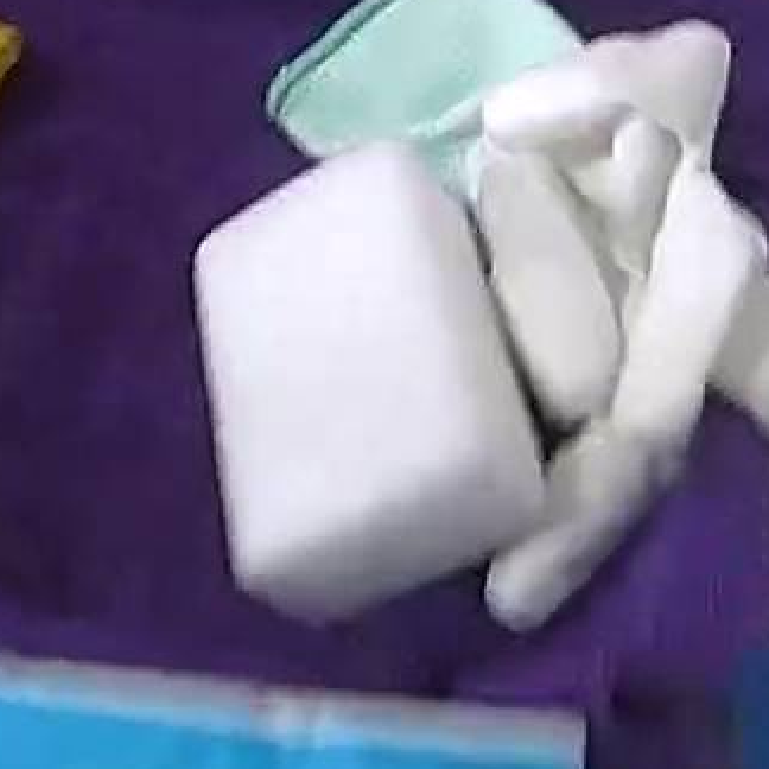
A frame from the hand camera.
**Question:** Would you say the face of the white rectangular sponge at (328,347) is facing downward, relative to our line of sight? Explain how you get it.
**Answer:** Normal (right, down, forward): [-0.50, -0.43, -0.75]
Result: no

